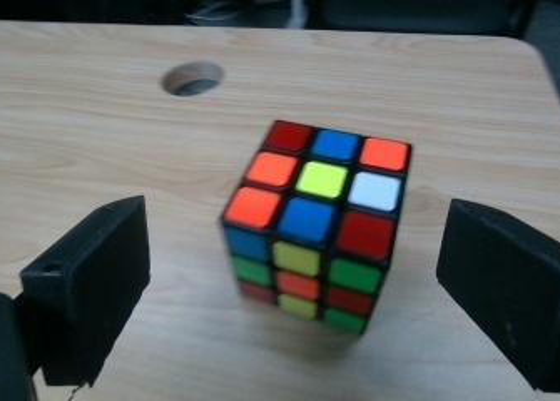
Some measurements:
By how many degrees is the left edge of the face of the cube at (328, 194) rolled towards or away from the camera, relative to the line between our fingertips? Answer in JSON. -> {"direction": "away", "degrees": 6}
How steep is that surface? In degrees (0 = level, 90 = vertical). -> 2°
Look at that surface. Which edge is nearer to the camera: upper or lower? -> the lower edge
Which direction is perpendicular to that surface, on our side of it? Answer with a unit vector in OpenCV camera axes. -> [-0.04, -0.62, -0.78]
